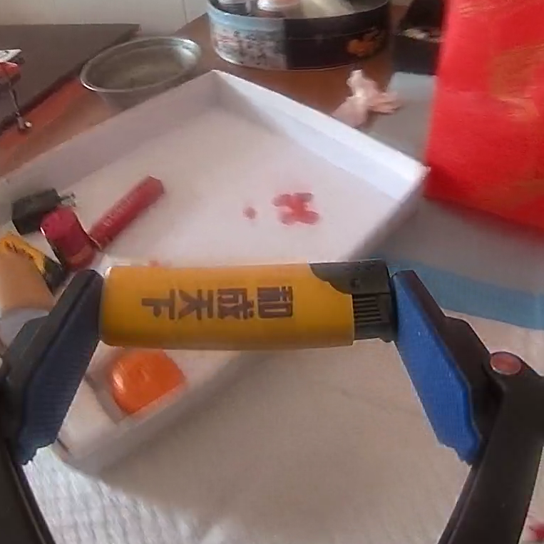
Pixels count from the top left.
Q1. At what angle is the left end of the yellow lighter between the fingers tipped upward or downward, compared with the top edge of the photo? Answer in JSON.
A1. {"direction": "down", "degrees": 2}

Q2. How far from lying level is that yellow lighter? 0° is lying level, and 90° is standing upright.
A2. 3°

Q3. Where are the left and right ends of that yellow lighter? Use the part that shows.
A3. (x=100, y=306) and (x=393, y=298)

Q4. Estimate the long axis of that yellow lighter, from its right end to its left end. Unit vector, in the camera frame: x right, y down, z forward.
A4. (-1.00, 0.04, -0.02)

